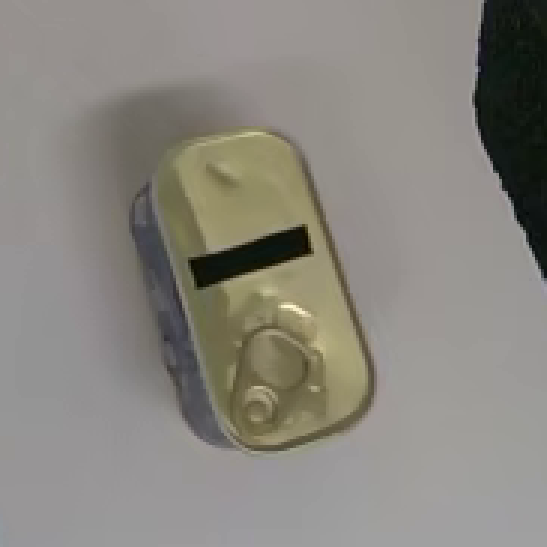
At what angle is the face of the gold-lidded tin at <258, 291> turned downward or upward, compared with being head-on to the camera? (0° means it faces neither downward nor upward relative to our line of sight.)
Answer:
7 degrees upward
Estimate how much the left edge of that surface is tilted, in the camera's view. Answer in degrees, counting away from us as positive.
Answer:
-18
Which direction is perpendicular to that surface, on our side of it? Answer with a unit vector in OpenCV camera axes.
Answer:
x=0.31, y=-0.13, z=-0.94
